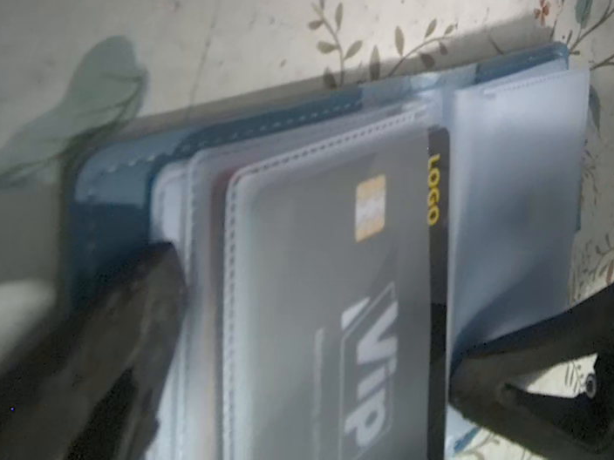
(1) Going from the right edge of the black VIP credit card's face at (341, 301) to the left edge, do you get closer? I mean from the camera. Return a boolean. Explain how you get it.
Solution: Normal (right, down, forward): [0.64, 0.31, -0.71]
Result: True
